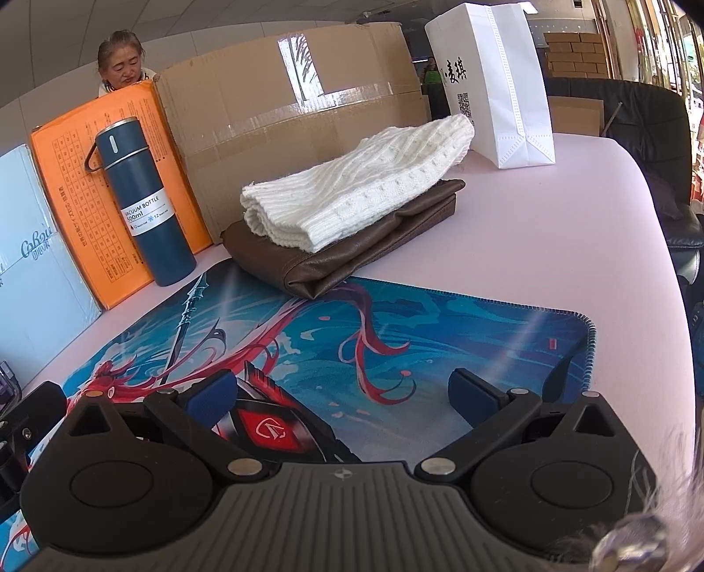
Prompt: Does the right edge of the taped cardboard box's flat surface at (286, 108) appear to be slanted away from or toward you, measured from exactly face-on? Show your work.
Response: Normal (right, down, forward): [0.44, 0.34, -0.83]
Result: Away.

